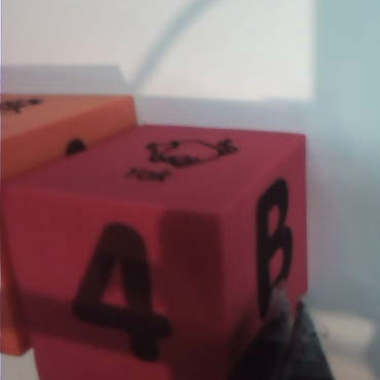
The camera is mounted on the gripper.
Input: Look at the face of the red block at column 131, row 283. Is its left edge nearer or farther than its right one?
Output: farther
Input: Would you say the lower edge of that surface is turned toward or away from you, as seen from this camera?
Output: away
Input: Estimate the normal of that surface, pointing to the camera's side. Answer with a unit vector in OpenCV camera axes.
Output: [-0.48, 0.35, -0.80]
